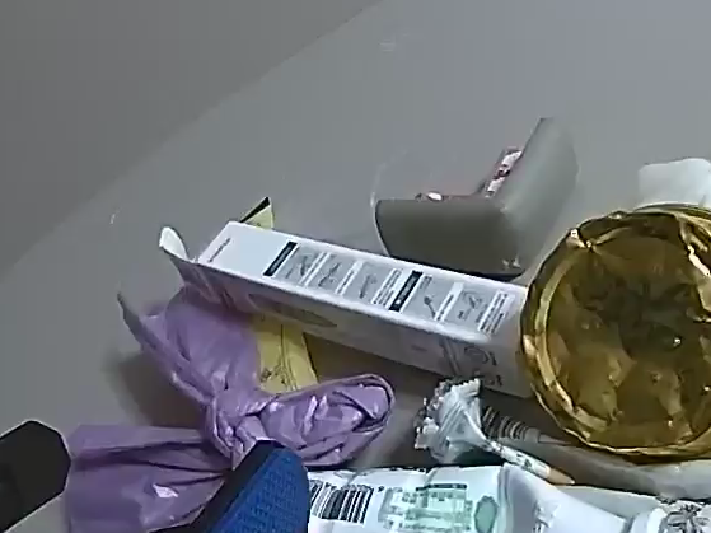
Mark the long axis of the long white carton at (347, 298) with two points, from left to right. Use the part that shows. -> (158, 241) and (540, 349)
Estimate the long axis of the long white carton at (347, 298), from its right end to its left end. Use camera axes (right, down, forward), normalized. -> x=-0.82, y=-0.20, z=0.53
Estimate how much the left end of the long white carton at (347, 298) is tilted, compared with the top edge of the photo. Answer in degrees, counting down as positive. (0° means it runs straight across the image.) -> -16
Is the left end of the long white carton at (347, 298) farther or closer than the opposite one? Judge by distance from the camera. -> Farther
